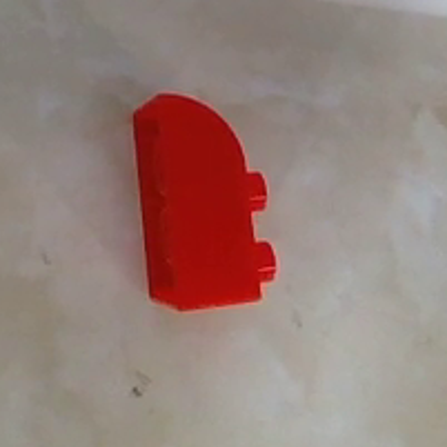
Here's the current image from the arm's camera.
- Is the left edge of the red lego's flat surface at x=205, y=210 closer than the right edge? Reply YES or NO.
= YES
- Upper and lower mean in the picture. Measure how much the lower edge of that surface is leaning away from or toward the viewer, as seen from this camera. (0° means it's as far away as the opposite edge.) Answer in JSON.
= {"direction": "toward", "degrees": 1}
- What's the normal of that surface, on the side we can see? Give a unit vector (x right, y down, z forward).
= (0.19, 0.00, -0.98)
